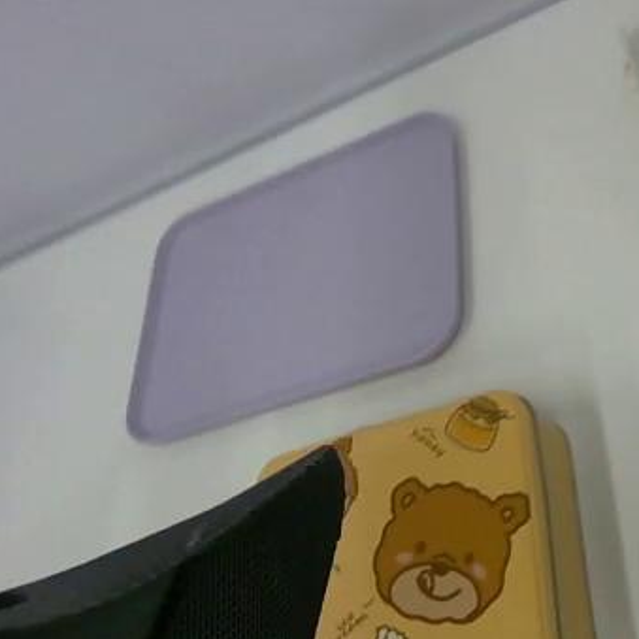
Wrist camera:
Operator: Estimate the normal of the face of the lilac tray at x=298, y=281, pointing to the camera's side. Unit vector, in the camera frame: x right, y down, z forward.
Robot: x=-0.63, y=-0.42, z=-0.65
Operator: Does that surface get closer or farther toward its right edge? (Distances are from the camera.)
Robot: Closer.
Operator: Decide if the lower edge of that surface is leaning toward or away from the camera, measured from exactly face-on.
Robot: Toward.
